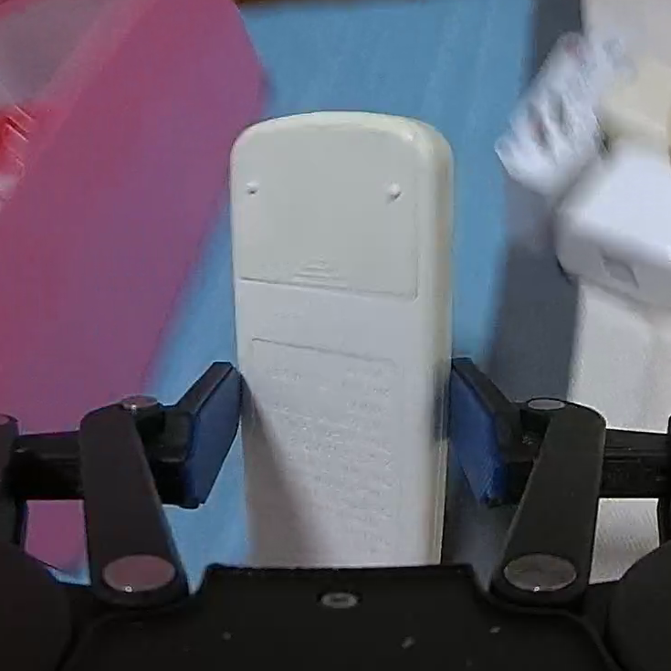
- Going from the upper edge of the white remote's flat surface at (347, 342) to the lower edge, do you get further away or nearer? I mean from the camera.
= further away
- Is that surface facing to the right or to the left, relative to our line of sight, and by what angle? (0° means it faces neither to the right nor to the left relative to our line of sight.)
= to the left by 20°
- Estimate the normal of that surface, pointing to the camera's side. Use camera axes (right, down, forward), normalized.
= (-0.35, 0.17, -0.92)
